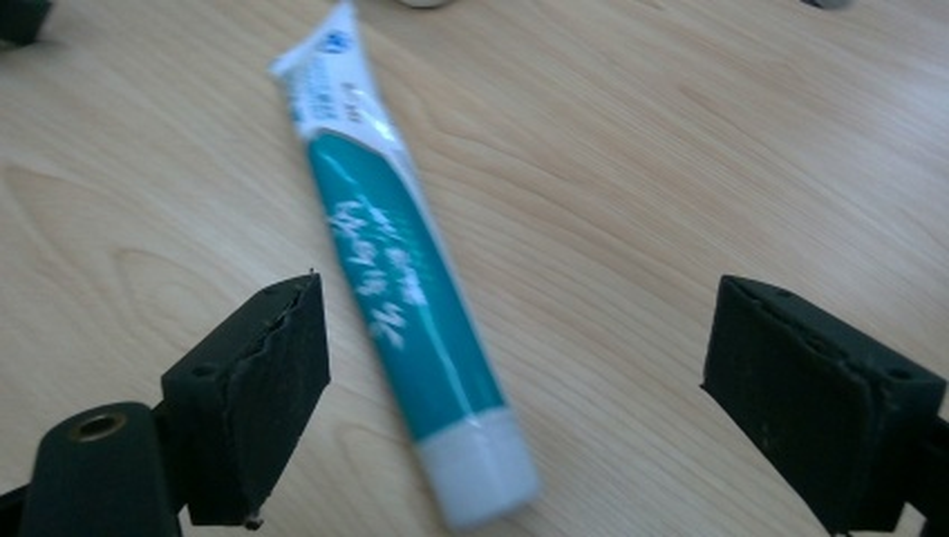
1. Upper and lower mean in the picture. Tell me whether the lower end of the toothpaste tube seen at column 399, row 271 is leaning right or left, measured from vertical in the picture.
right
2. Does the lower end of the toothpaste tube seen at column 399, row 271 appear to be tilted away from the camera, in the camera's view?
nope
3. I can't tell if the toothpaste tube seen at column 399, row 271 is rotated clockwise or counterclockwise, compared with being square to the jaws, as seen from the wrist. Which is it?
counterclockwise
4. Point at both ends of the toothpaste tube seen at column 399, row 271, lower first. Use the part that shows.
column 494, row 517 and column 300, row 13
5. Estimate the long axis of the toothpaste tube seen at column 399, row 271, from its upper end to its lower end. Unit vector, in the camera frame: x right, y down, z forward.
x=0.38, y=0.85, z=-0.37
